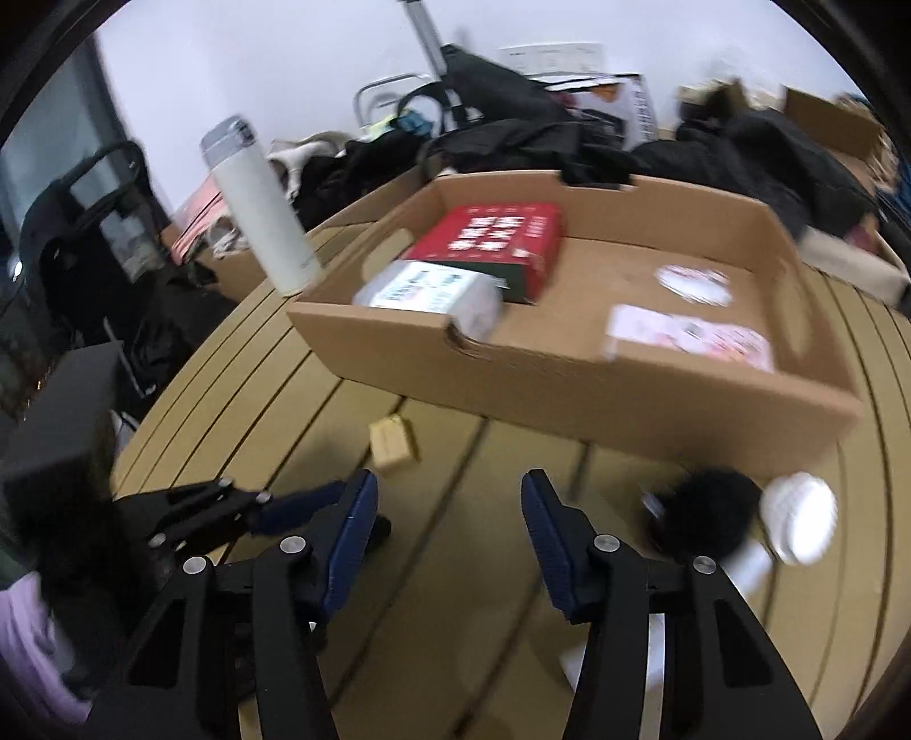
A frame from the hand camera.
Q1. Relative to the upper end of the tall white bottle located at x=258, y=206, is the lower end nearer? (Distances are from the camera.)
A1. No

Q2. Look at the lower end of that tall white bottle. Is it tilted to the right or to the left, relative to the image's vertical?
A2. Right

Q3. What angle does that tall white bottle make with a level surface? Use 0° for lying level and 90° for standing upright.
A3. 87 deg

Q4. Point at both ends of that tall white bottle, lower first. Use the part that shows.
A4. x=302, y=290 and x=220, y=122

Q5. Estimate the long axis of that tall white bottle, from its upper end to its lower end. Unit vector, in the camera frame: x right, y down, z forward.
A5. x=0.20, y=0.67, z=0.72

